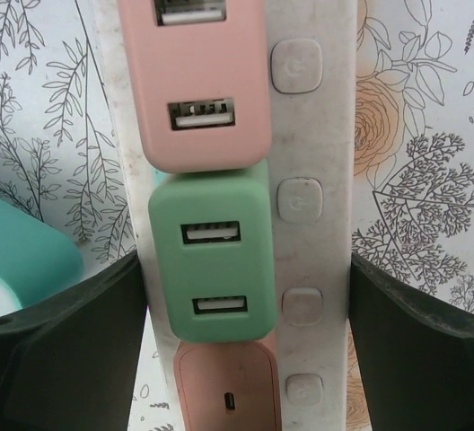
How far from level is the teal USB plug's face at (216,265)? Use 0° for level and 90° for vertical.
2 degrees.
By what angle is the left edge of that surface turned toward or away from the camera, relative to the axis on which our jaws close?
0 degrees.
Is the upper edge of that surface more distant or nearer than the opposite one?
Nearer.
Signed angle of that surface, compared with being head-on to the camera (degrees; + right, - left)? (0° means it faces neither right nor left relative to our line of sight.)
-6
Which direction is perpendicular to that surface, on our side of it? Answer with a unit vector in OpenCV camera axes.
[-0.05, 0.32, -0.95]
